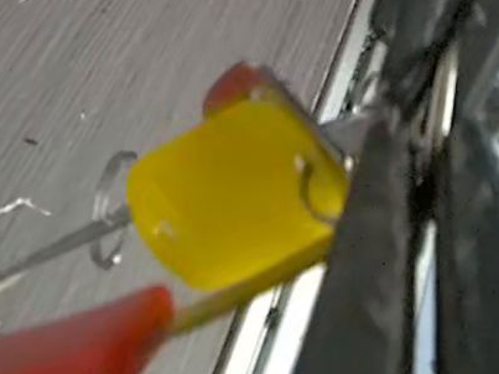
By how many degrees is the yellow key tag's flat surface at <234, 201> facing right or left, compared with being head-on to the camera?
40 deg left
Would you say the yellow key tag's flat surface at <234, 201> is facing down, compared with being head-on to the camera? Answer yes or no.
Yes
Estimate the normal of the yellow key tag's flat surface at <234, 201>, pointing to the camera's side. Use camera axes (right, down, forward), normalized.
[-0.60, 0.31, -0.74]
